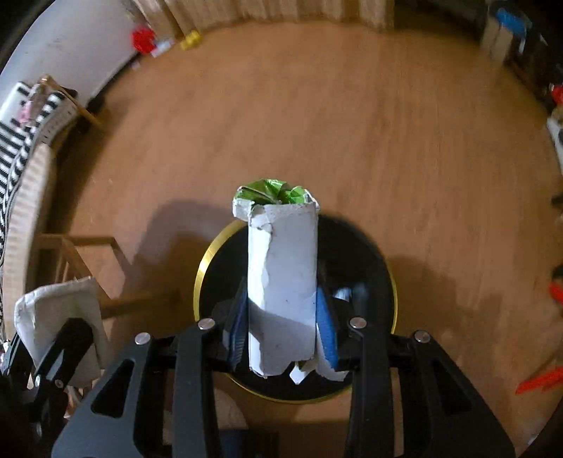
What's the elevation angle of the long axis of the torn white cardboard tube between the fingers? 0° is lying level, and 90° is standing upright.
11 deg.
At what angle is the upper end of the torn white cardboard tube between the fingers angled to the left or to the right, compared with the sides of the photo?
0 deg.
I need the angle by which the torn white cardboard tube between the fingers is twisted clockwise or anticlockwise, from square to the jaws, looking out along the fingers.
0 deg.
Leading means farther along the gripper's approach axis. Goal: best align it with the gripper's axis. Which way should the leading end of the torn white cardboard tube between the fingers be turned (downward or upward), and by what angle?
Turn it 71 deg downward.
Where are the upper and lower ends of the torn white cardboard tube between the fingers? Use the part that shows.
[283, 188] and [281, 378]
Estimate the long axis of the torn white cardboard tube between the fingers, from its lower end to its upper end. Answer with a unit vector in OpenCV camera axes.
(0.01, -1.00, 0.08)
